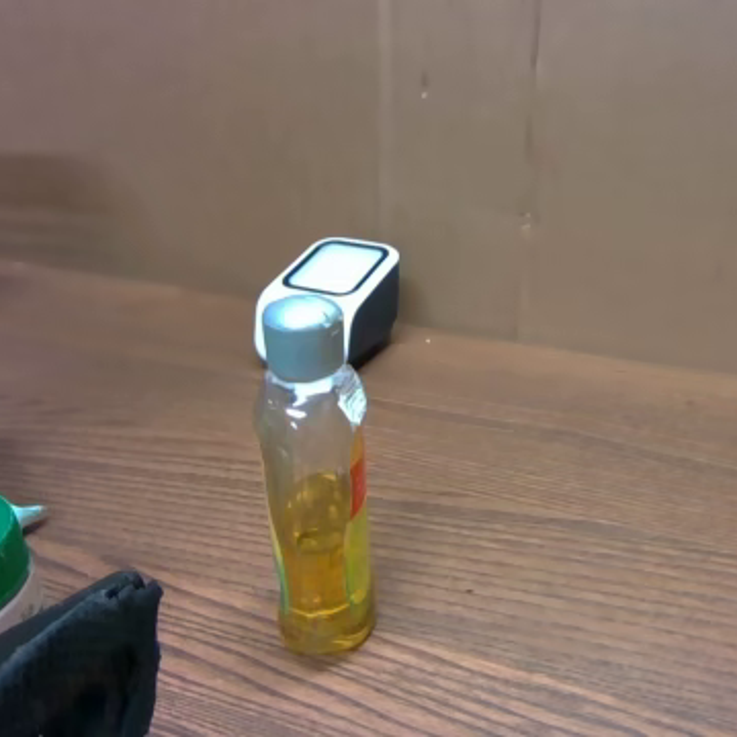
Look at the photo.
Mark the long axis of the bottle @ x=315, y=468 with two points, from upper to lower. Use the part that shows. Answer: x=300, y=295 and x=331, y=652
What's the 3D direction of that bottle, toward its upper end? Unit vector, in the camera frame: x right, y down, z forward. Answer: [-0.05, -0.94, -0.35]
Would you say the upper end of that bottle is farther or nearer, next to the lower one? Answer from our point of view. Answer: nearer
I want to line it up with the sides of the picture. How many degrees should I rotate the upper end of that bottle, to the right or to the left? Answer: turn it right by 5 degrees
